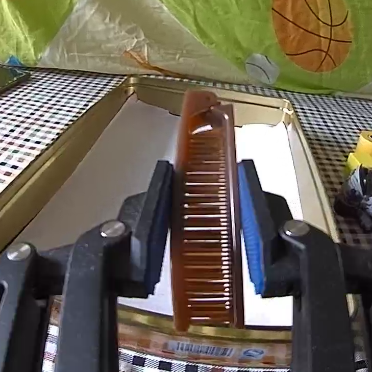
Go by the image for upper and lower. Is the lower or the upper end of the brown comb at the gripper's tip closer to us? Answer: lower
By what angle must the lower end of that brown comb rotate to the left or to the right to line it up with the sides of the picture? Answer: 0°
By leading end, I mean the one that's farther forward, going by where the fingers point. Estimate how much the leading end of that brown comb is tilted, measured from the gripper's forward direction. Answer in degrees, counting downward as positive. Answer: -37
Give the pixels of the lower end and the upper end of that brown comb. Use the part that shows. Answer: (206, 330) and (204, 90)
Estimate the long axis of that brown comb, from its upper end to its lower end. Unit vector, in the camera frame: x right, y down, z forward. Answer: x=-0.02, y=0.94, z=-0.34
